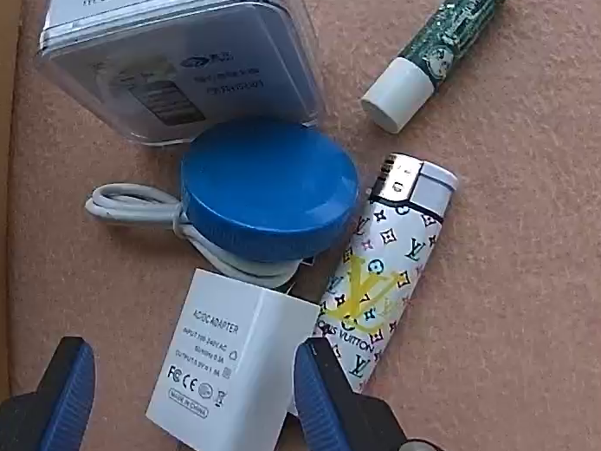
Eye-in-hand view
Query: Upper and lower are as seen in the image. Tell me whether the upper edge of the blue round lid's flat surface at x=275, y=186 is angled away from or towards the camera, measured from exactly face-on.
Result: Away
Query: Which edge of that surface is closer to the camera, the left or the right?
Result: Left
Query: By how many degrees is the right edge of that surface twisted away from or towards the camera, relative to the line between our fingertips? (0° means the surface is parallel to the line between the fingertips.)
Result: 0°
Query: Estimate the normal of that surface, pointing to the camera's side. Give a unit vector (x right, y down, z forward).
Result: (0.16, -0.67, -0.73)
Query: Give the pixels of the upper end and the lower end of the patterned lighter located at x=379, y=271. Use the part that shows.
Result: x=419, y=158 and x=334, y=381
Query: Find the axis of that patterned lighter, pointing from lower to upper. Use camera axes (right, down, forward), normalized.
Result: (0.37, -0.92, 0.14)
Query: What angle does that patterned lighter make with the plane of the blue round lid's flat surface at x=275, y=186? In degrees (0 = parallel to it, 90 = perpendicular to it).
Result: 35°
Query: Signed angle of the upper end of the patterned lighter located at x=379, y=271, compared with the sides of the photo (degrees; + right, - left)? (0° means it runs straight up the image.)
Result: 21
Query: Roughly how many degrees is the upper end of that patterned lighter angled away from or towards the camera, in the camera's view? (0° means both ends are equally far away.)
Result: Away by 7°
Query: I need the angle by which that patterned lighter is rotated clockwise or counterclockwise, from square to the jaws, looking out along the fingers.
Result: Clockwise by 24°
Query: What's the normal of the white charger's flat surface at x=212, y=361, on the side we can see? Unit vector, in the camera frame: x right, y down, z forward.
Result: (-0.56, -0.30, -0.77)
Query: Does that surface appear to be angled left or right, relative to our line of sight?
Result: Left
